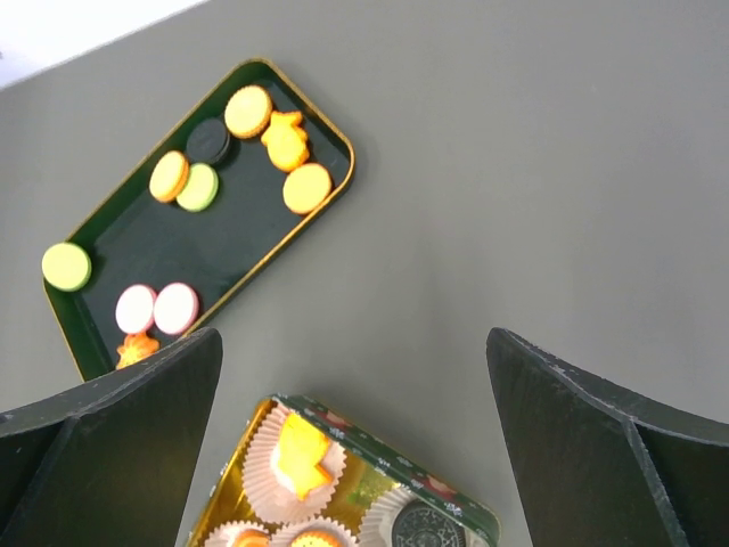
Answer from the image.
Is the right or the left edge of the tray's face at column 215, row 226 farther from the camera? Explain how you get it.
Normal (right, down, forward): [-0.34, -0.23, -0.91]
Result: left
